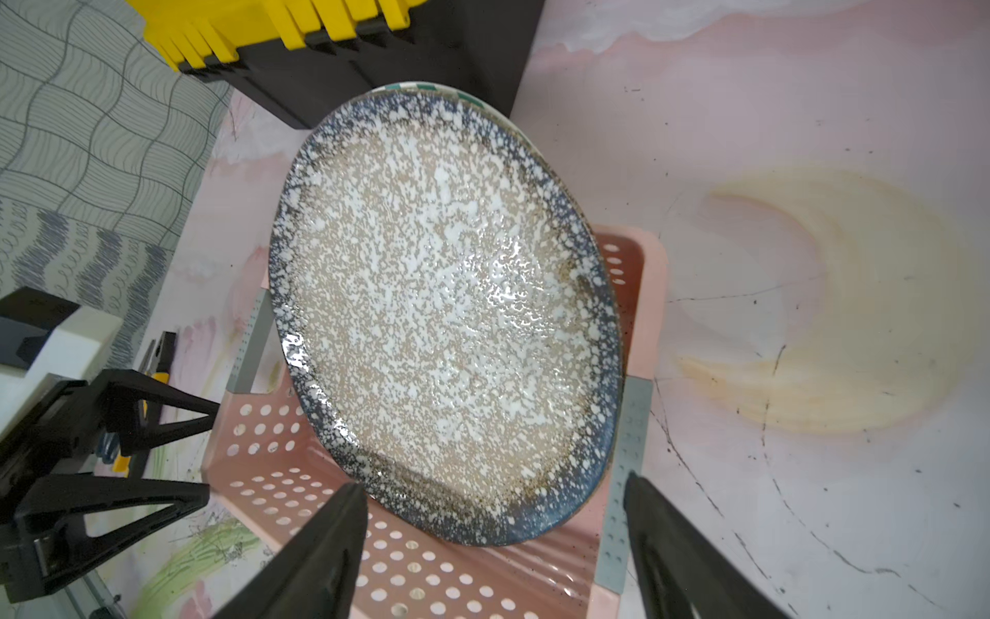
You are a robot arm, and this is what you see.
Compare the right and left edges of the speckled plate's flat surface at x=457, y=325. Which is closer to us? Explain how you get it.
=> Normal (right, down, forward): [-0.48, 0.25, -0.84]
Result: The right edge.
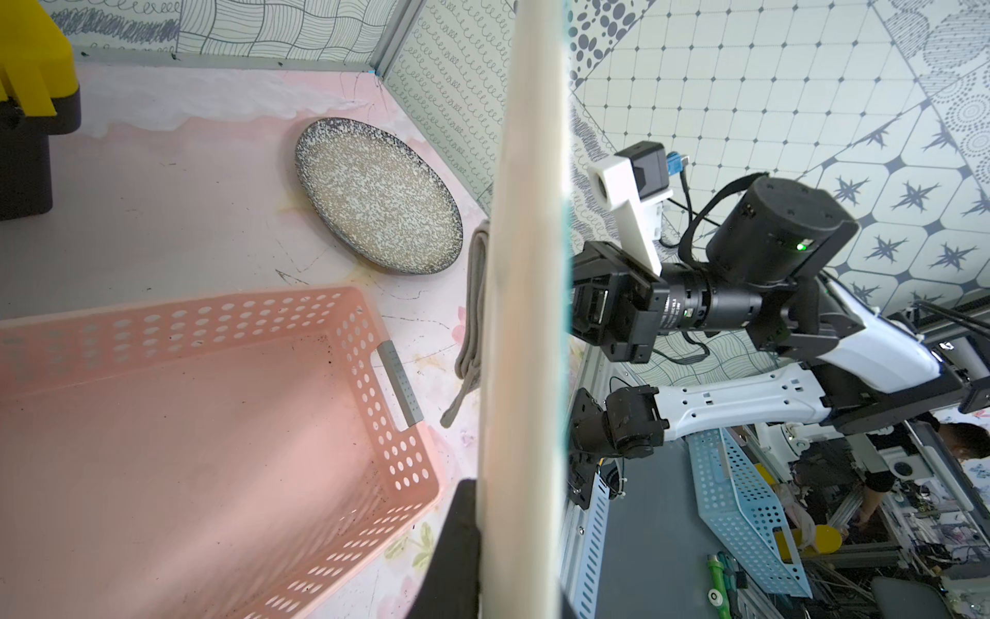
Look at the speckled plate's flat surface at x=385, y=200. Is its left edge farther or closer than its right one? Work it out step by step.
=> Normal (right, down, forward): [0.65, -0.45, -0.61]
Result: Closer.
